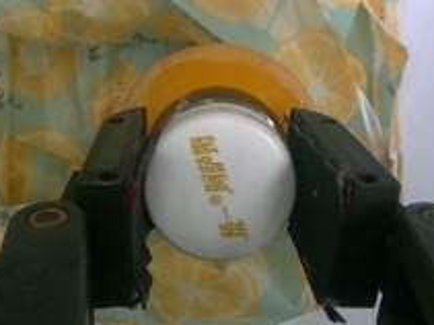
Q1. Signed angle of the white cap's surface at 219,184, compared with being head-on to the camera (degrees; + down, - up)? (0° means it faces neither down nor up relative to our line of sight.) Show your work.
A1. Normal (right, down, forward): x=0.04, y=0.25, z=-0.97
Result: 17

